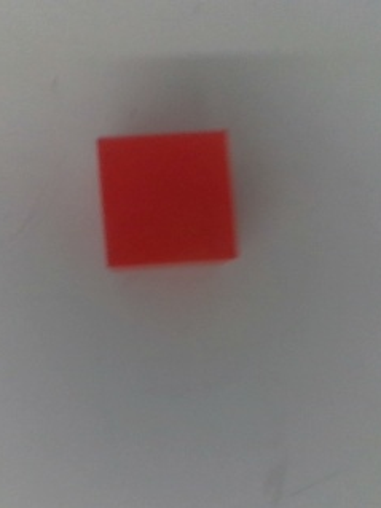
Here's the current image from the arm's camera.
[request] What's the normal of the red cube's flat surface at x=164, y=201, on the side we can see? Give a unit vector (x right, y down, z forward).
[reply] [0.07, -0.08, -0.99]
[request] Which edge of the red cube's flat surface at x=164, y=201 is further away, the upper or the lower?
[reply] the upper edge
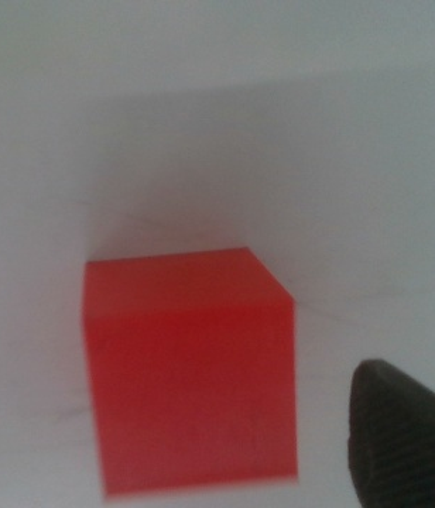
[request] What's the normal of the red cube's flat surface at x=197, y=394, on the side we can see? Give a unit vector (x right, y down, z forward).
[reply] [0.22, 0.24, -0.95]
